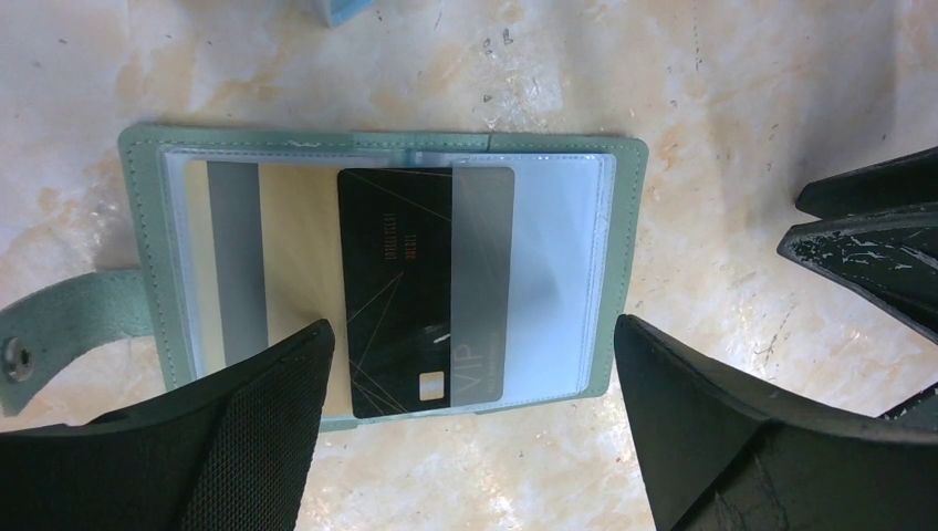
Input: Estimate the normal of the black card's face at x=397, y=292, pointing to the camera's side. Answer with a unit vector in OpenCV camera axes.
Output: (0.27, 0.31, -0.91)
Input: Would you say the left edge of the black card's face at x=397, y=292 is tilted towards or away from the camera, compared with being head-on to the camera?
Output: Towards
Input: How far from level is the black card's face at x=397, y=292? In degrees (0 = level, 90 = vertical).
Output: 2°
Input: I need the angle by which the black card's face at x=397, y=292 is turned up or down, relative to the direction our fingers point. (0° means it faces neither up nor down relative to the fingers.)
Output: 31° up
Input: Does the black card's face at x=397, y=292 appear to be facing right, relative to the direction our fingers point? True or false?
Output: True
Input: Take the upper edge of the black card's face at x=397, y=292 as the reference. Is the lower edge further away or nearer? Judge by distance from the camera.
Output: Further away
